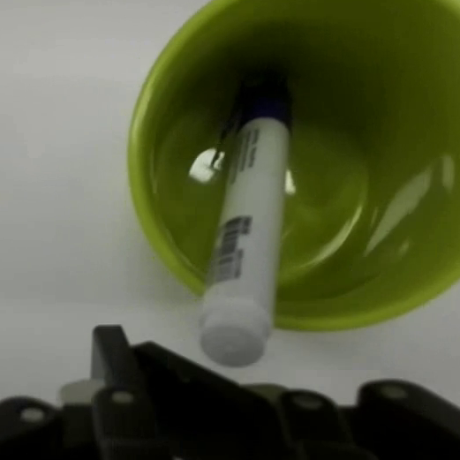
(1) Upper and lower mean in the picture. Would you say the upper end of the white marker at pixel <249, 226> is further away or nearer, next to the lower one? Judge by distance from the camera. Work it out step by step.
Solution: Ends: upper <269, 78>; lower <229, 366>
Axis, lower to upper (right, down, forward): (0.09, -0.61, 0.79)
Result: further away
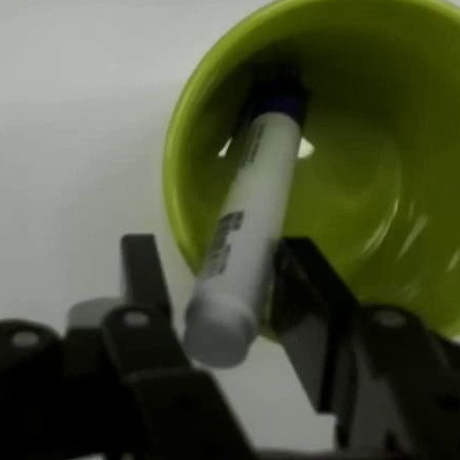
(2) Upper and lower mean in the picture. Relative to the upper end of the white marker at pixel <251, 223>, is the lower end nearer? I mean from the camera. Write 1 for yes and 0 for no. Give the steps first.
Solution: Ends: lower <214, 366>; upper <289, 78>
Axis, upper to lower (right, down, forward): (-0.17, 0.56, -0.81)
Result: 1
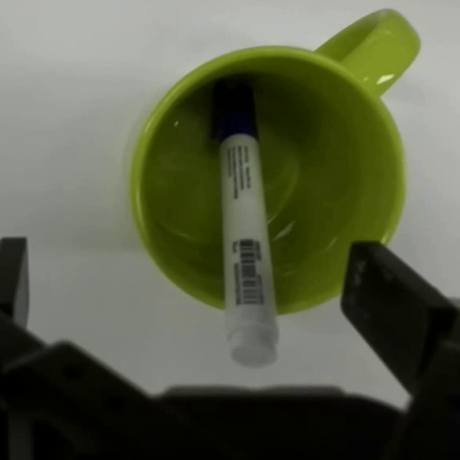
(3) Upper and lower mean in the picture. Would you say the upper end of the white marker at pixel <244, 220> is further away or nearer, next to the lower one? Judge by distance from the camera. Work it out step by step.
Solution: Ends: upper <232, 78>; lower <256, 366>
Axis, lower to upper (right, down, forward): (-0.03, -0.72, 0.69)
Result: further away
